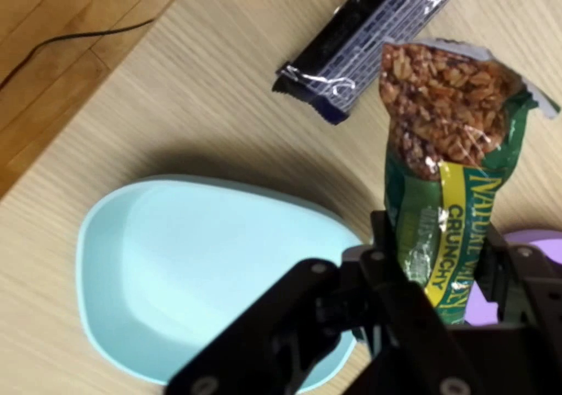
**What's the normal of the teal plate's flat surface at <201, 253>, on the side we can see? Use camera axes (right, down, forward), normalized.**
x=-0.11, y=0.51, z=-0.85

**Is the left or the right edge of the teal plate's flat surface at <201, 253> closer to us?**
right

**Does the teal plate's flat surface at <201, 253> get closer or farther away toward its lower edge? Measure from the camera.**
farther away

